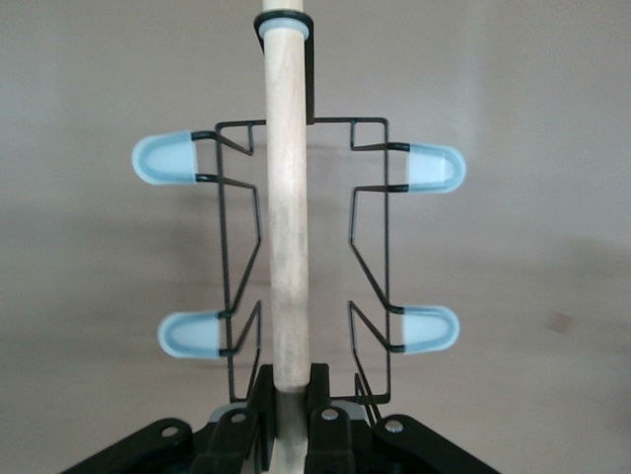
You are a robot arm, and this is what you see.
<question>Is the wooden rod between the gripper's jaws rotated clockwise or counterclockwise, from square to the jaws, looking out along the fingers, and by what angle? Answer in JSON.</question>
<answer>{"direction": "none", "degrees": 0}</answer>
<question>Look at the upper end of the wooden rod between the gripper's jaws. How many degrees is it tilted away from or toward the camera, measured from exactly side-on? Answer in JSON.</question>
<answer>{"direction": "toward", "degrees": 8}</answer>
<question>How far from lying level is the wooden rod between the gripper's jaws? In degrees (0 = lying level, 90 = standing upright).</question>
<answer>4 degrees</answer>
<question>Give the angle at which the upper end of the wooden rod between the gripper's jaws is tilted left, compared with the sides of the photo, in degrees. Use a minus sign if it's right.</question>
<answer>1</answer>
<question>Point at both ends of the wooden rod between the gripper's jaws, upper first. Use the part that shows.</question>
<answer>(284, 28) and (294, 473)</answer>
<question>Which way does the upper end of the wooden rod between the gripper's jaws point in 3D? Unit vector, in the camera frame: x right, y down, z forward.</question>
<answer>x=-0.02, y=-1.00, z=-0.07</answer>
